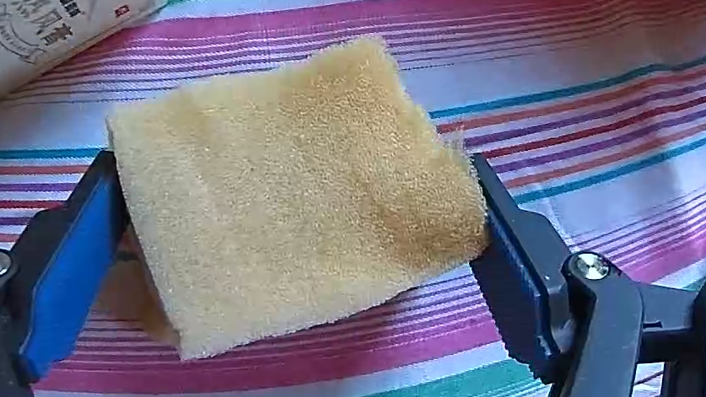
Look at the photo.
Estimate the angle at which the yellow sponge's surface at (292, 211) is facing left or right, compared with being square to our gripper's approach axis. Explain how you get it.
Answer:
Normal (right, down, forward): [0.12, -0.15, -0.98]
Fingers: [-0.11, -0.57, 0.82]
Result: 0°
